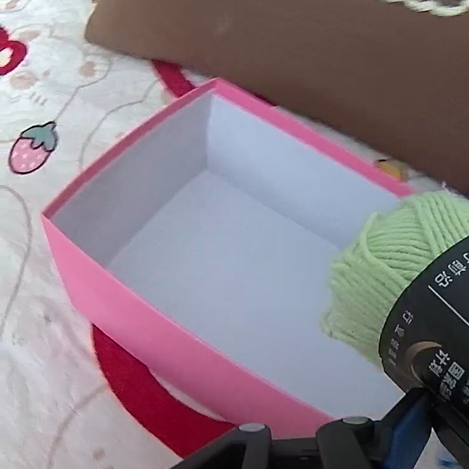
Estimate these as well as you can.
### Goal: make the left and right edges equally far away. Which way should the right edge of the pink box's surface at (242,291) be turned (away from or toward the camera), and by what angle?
Turn it toward the camera by 3 degrees.

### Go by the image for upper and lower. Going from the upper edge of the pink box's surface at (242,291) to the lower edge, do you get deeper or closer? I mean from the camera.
Closer.

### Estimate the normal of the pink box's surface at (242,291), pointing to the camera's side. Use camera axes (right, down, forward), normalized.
x=0.06, y=-0.64, z=-0.77

